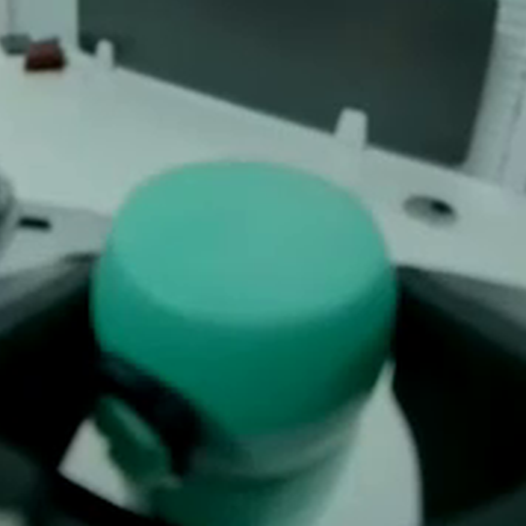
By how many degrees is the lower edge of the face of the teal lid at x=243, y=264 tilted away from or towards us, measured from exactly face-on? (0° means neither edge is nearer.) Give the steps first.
Normal (right, down, forward): [0.09, -0.63, -0.77]
Result: 39° towards
